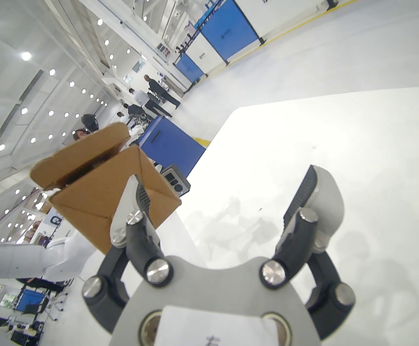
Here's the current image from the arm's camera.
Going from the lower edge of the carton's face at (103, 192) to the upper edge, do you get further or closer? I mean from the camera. Closer
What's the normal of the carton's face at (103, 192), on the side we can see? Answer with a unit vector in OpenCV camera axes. x=0.64, y=0.11, z=-0.76
